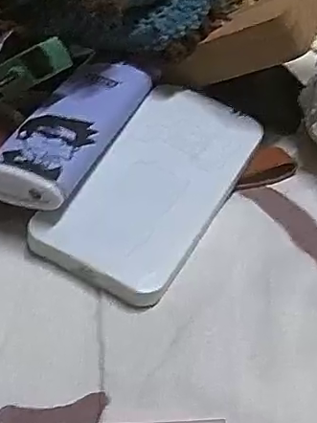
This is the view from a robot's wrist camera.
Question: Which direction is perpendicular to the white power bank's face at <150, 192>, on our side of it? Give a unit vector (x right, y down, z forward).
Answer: (0.21, -0.62, -0.76)

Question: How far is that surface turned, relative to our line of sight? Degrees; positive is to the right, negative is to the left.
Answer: 15

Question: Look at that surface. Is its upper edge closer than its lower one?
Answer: no

